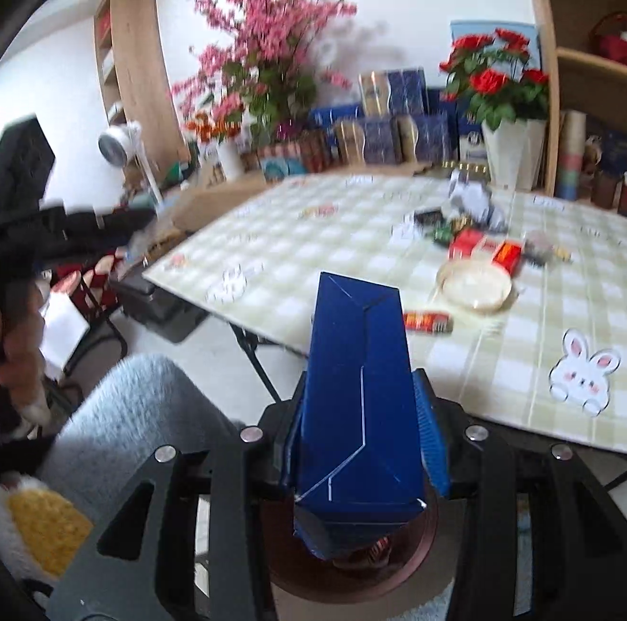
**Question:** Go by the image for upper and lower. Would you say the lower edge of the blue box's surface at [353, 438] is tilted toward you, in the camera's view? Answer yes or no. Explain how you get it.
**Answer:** Normal (right, down, forward): [0.11, -0.79, -0.61]
Result: yes

